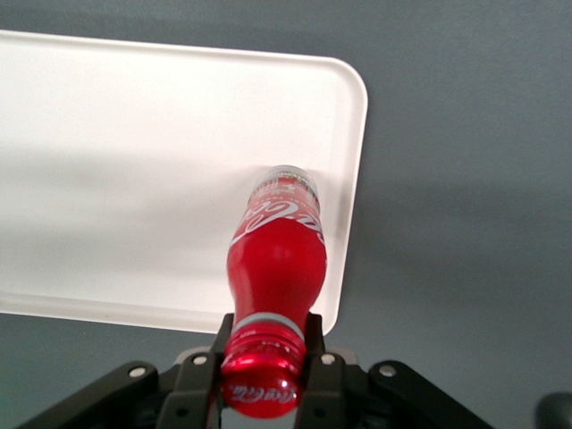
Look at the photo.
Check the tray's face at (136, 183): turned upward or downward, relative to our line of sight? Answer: Downward.
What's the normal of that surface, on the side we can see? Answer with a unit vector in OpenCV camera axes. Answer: x=-0.04, y=0.34, z=-0.94
